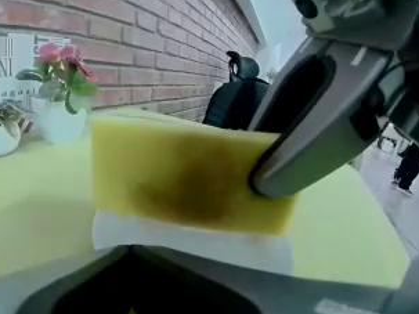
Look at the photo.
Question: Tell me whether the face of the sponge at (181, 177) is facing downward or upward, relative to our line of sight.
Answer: Downward.

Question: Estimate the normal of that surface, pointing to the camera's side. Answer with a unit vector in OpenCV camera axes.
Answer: x=0.12, y=0.29, z=-0.95

